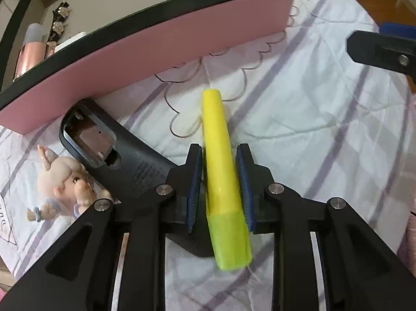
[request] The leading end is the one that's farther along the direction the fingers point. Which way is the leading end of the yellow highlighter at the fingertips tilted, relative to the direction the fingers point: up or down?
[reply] up
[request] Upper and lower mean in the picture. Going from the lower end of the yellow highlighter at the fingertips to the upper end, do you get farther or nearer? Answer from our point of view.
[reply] farther
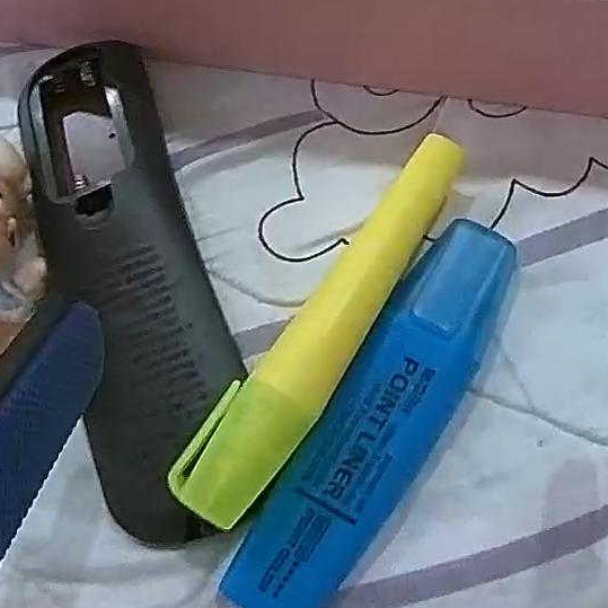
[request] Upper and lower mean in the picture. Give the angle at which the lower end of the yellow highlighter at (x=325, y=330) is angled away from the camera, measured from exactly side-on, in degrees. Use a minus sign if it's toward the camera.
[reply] -17
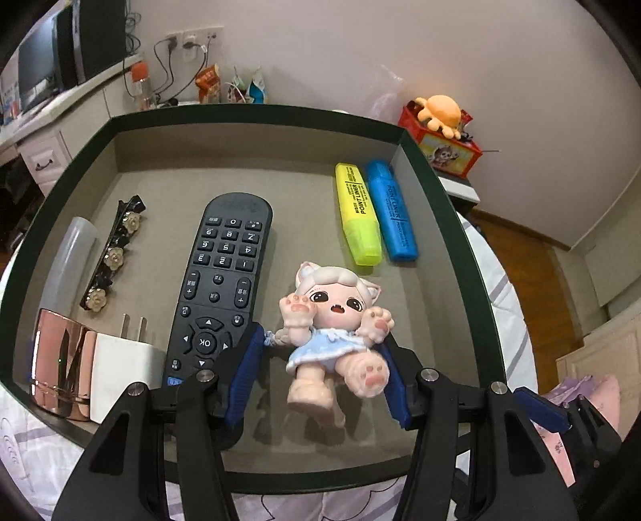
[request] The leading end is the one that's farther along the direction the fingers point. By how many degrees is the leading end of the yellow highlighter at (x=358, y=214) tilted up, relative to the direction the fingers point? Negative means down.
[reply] 43
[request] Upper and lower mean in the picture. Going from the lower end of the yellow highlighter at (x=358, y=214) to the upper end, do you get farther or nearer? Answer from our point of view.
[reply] farther
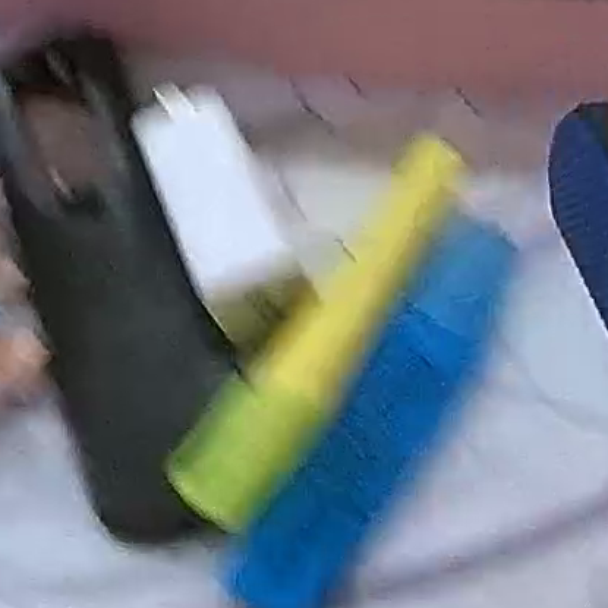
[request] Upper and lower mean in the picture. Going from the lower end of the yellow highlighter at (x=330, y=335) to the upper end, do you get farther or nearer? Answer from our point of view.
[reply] farther
